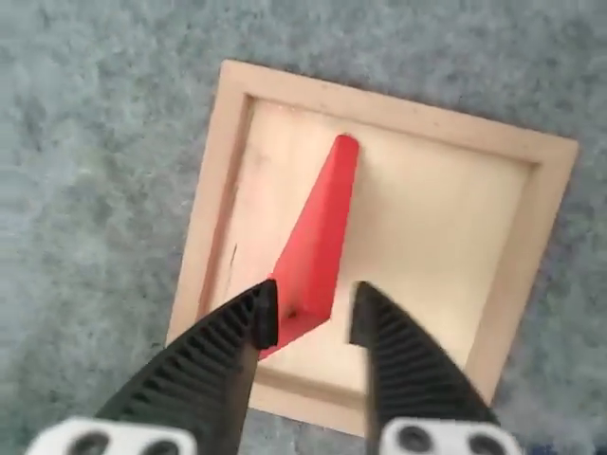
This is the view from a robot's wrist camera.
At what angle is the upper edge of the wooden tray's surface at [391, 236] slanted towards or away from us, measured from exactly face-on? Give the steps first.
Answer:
Normal (right, down, forward): x=-0.12, y=0.18, z=-0.98
Result: towards by 11 degrees
